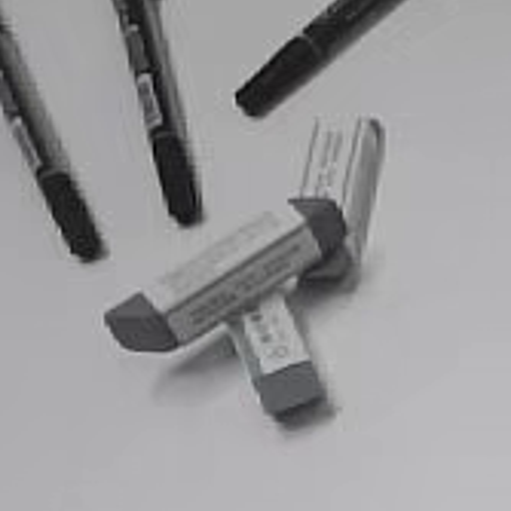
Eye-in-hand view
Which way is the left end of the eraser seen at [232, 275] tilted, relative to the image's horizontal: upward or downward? downward
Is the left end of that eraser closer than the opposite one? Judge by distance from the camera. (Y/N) Y
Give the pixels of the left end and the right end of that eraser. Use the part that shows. [119, 342] and [341, 210]
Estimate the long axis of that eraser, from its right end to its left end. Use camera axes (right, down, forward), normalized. (-0.83, 0.54, -0.16)
